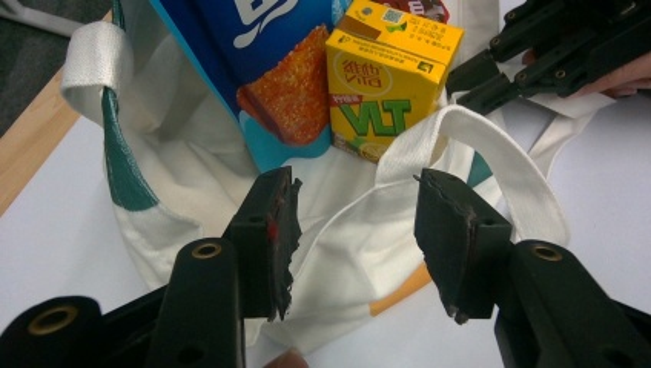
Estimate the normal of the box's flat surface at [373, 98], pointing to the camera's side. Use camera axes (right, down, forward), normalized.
x=-0.45, y=0.81, z=-0.38
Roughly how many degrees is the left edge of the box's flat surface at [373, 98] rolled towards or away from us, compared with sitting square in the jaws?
26° away from us
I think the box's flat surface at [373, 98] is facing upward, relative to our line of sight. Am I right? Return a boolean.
False
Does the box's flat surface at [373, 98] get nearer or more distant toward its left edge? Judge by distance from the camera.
More distant
